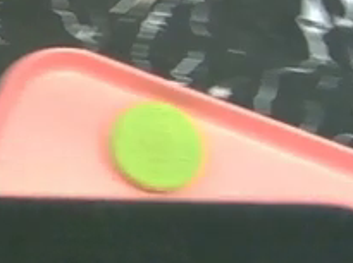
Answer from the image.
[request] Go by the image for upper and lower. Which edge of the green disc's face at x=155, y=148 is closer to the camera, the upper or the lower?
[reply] the lower edge
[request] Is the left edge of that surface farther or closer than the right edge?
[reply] closer
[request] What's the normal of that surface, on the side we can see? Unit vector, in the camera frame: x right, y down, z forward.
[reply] [0.21, -0.37, -0.91]
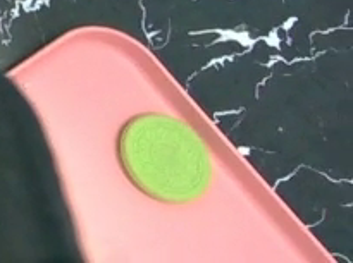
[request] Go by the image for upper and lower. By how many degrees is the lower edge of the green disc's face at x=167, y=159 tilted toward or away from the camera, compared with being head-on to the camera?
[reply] 7° toward the camera
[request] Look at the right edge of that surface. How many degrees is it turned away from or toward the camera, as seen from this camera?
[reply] 31° away from the camera
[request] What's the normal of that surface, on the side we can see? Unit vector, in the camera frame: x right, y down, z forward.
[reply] [0.51, -0.14, -0.85]
